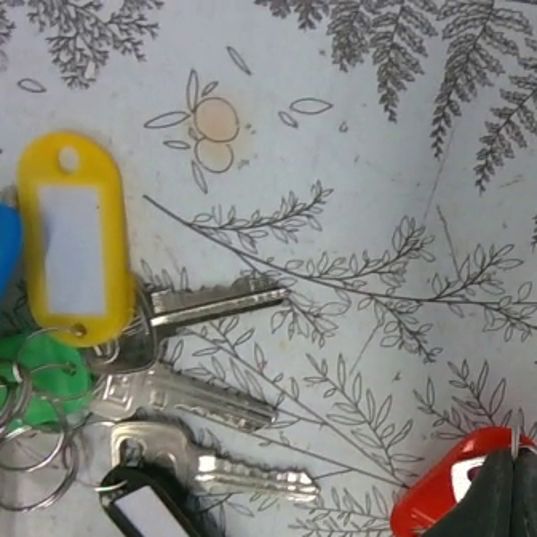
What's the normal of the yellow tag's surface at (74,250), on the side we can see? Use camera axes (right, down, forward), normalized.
(-0.38, 0.00, -0.93)

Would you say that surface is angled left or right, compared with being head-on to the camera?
left

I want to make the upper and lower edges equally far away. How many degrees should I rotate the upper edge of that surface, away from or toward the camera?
0 degrees

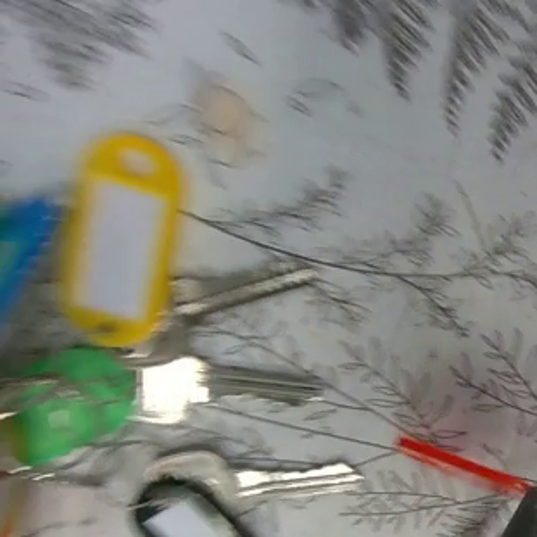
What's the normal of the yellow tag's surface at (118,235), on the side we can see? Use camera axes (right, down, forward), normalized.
(-0.28, 0.08, -0.96)

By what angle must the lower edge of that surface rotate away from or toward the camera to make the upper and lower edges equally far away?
turn it 4 degrees toward the camera

